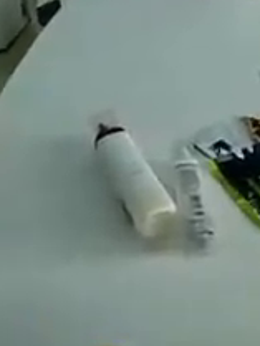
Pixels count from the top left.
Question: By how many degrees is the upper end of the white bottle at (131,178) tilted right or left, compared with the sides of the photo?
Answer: left by 31 degrees

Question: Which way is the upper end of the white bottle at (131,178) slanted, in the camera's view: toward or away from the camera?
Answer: away from the camera

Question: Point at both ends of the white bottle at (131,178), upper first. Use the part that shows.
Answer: (99,121) and (166,233)

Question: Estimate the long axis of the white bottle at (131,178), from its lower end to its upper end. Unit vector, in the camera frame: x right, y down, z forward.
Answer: (-0.40, -0.62, 0.67)

